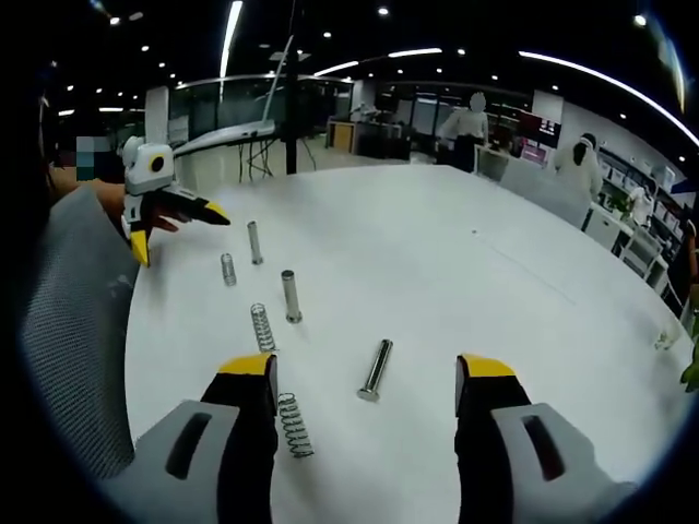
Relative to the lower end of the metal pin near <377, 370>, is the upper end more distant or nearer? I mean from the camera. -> More distant
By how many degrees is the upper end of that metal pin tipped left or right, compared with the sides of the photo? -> 20° right
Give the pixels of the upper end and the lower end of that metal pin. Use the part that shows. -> <388, 339> and <366, 400>
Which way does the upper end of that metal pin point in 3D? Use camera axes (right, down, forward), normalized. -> (0.37, -0.58, 0.73)
